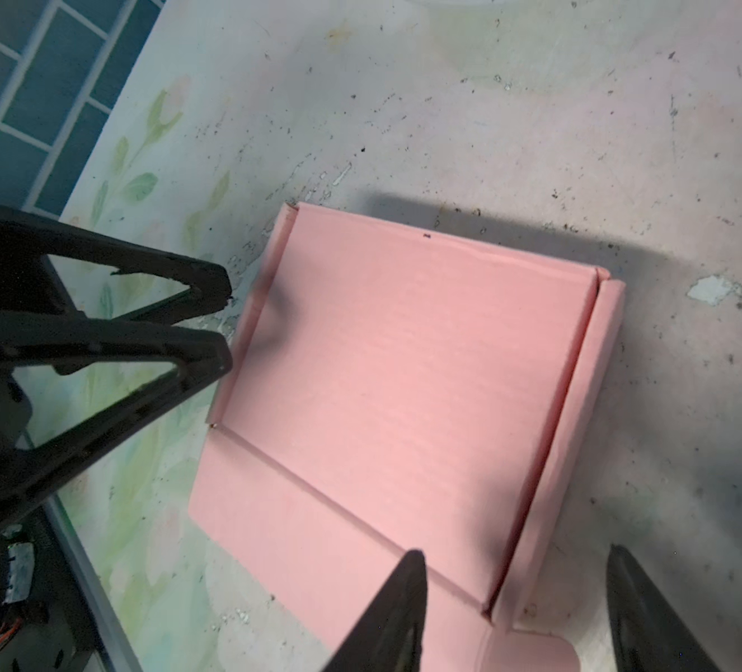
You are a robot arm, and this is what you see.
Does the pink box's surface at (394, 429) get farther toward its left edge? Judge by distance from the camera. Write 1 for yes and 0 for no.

1

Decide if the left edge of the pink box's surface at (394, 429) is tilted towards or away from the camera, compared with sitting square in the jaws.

Away

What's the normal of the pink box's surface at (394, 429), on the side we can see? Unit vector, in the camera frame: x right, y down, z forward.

x=-0.66, y=-0.22, z=-0.72

